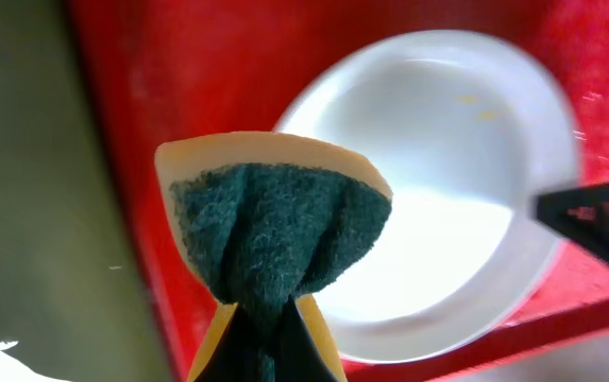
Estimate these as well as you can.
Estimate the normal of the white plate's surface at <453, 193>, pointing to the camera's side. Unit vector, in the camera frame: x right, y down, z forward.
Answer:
x=0.26, y=0.27, z=-0.93
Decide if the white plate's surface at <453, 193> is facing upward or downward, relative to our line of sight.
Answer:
Downward.
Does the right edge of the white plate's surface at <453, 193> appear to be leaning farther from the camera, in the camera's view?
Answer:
Yep.
